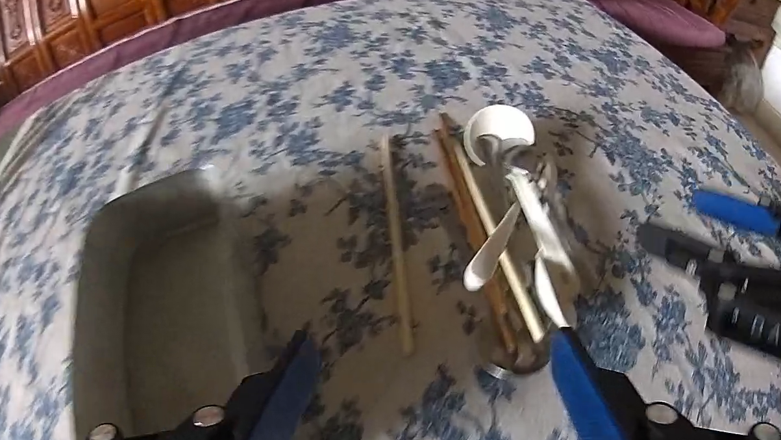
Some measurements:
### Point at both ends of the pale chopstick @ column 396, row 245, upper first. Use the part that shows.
column 385, row 135 and column 410, row 355

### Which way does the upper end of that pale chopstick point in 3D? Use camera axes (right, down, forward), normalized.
[-0.08, -0.78, 0.62]

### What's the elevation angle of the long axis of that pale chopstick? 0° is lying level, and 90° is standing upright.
0 degrees

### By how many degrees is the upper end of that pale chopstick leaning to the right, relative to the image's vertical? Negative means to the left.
-7

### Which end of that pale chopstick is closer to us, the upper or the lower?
Lower

